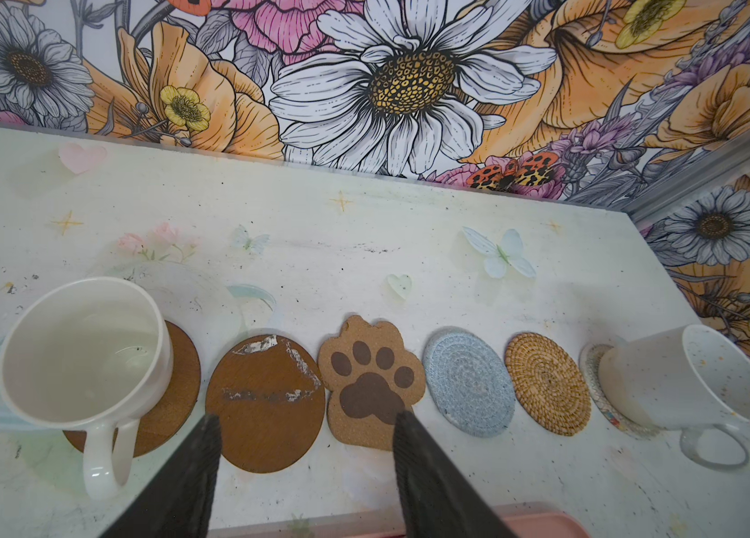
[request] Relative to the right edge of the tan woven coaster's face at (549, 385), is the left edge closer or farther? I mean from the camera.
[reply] closer
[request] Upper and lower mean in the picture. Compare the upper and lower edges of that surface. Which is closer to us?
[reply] lower
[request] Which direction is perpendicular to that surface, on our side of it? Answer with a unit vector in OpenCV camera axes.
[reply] [0.39, -0.49, -0.78]
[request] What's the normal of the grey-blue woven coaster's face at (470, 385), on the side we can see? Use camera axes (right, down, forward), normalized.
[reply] [0.38, -0.49, -0.79]
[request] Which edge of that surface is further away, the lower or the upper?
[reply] upper
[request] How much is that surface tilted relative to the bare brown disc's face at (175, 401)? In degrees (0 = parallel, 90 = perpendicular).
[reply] 2 degrees
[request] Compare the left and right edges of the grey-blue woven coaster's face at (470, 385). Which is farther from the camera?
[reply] right
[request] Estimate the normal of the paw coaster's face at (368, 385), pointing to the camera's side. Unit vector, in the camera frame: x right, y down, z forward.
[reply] [0.39, -0.48, -0.78]
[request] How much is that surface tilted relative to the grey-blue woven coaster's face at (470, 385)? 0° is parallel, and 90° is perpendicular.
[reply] 0 degrees
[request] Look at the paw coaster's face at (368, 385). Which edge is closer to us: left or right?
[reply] left
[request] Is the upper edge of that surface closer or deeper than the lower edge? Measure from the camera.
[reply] deeper
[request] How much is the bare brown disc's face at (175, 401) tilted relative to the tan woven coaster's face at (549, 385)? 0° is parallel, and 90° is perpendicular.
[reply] 1 degree
